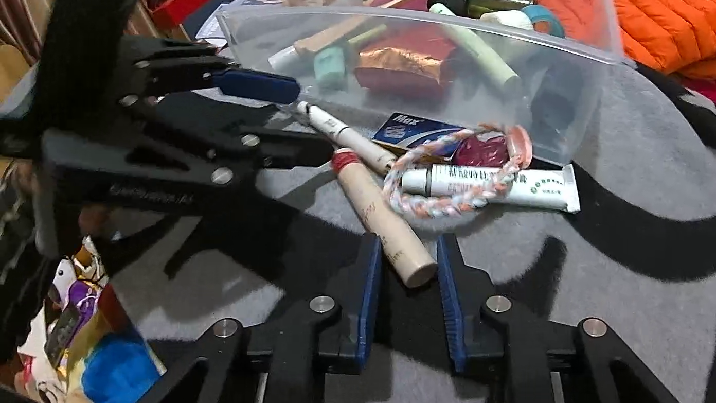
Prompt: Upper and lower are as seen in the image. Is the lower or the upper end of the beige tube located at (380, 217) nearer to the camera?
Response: Lower

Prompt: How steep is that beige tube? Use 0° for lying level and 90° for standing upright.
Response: 4 degrees

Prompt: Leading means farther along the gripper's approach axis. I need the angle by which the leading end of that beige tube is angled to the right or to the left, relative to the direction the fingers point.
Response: Left by 33 degrees

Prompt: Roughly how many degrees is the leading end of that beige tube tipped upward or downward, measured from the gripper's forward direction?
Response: Up by 26 degrees

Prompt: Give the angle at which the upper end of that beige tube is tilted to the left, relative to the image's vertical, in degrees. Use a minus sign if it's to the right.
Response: 34

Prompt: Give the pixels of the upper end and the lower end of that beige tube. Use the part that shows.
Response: (336, 150) and (426, 282)

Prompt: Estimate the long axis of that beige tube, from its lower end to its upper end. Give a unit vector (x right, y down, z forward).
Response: x=-0.40, y=-0.64, z=0.65

